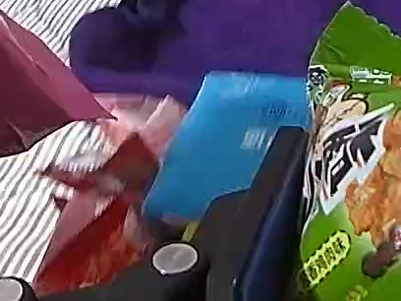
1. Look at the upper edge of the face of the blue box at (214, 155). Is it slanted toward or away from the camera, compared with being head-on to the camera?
Away
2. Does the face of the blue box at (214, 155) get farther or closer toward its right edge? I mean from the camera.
Closer
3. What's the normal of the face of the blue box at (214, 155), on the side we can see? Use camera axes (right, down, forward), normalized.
x=-0.39, y=-0.58, z=-0.71
